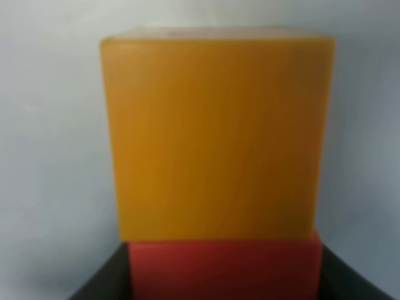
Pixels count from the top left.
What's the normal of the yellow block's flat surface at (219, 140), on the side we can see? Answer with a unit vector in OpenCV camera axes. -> [-0.01, 0.39, -0.92]
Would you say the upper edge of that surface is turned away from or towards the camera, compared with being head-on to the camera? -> towards
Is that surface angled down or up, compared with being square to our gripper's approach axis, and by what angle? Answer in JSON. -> {"direction": "down", "degrees": 1}
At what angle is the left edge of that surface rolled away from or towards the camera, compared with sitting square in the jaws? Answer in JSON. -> {"direction": "away", "degrees": 2}
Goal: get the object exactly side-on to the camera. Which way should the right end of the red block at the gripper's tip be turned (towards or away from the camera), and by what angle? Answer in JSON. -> {"turn": "towards", "degrees": 3}
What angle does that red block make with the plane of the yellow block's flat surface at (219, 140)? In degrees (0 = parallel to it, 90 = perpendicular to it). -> 0 degrees
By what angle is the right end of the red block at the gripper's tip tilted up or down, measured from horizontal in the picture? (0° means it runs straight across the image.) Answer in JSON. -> {"direction": "none", "degrees": 0}
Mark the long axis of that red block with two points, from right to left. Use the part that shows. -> (324, 271) and (128, 269)
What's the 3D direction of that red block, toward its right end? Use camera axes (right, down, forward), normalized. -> [1.00, 0.00, -0.01]
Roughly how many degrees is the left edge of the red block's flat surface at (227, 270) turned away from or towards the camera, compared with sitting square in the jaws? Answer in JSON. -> {"direction": "away", "degrees": 2}
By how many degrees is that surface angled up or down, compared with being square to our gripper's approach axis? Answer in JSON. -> {"direction": "down", "degrees": 3}
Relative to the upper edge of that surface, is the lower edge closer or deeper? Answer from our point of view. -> deeper
